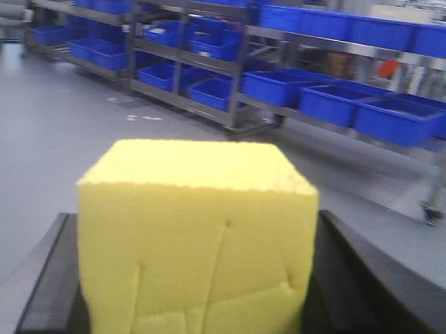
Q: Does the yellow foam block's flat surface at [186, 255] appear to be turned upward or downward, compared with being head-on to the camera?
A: downward
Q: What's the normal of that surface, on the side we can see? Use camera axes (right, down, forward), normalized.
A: (0.17, 0.31, -0.93)
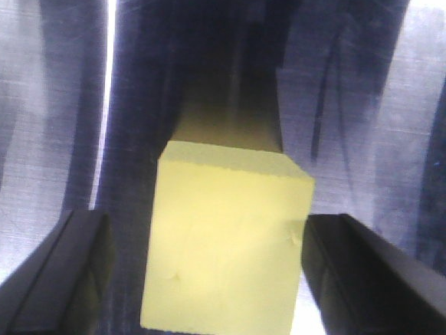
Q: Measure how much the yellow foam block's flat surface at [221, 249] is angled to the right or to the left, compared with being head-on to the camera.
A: to the right by 1°
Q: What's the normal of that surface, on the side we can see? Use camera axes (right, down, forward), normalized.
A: (0.02, 0.21, -0.98)
